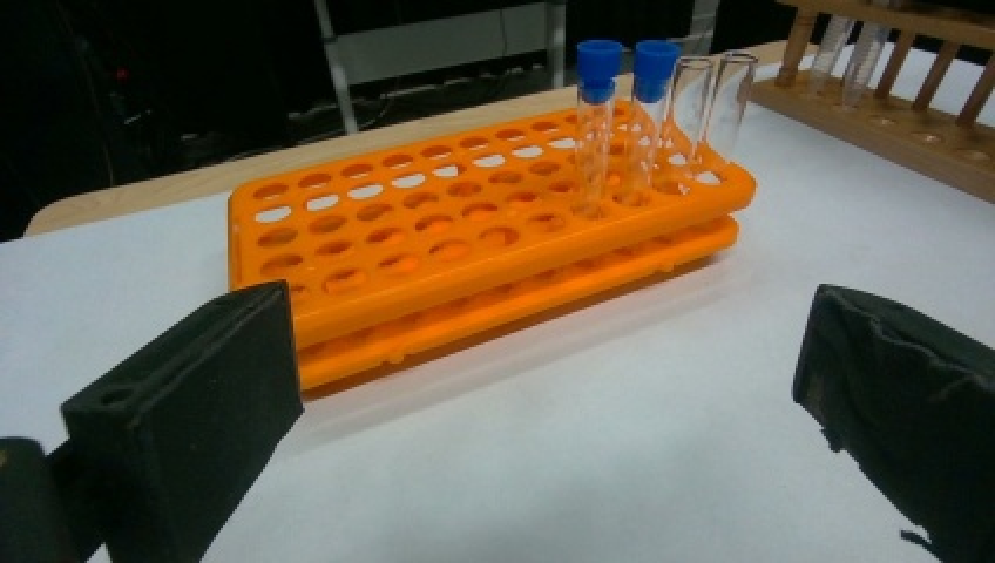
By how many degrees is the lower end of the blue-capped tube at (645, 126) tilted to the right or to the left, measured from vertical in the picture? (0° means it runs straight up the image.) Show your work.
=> Ends: lower (634, 204); upper (657, 41)
Result: left by 8 degrees
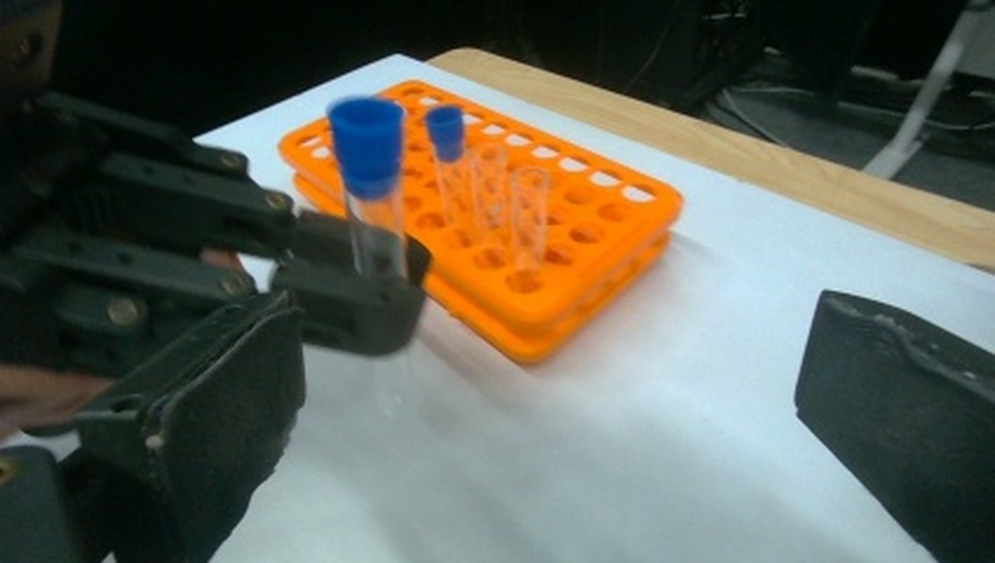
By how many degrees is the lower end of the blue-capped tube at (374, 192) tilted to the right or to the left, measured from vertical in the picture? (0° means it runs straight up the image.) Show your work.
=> Ends: lower (385, 280); upper (362, 99)
Result: right by 7 degrees
